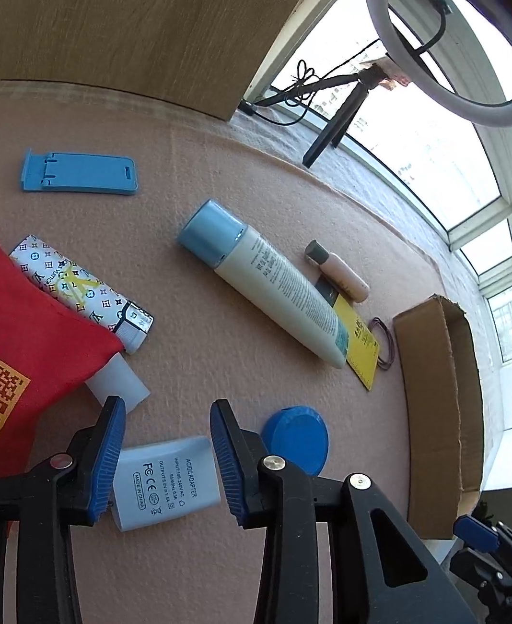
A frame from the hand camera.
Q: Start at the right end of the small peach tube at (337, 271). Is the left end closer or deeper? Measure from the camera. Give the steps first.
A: Ends: left (307, 245); right (366, 298)
Axis, right to left (right, down, forward): [-0.79, -0.56, -0.25]
Result: Closer
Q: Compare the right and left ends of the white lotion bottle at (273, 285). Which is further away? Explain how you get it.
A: Ends: left (191, 216); right (348, 361)
Axis, right to left (right, down, forward): [-0.72, -0.62, -0.32]
Result: Right
